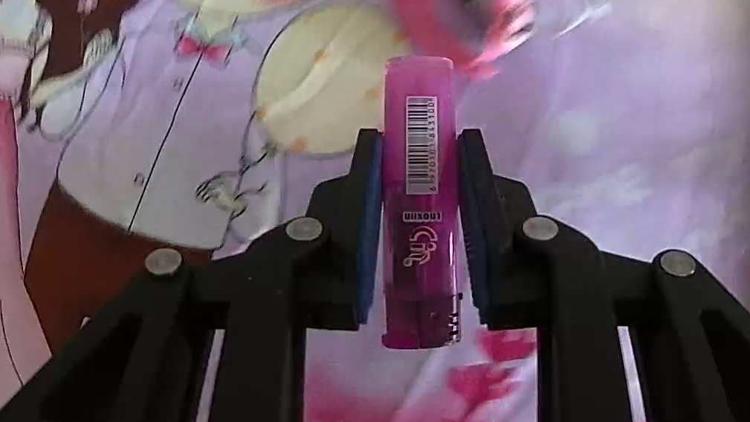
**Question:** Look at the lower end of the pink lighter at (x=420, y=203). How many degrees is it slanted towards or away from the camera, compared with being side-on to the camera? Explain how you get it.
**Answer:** Ends: lower (x=425, y=348); upper (x=415, y=56)
Axis, upper to lower (right, down, forward): x=0.01, y=1.00, z=-0.02
Result: Towards by 2 degrees

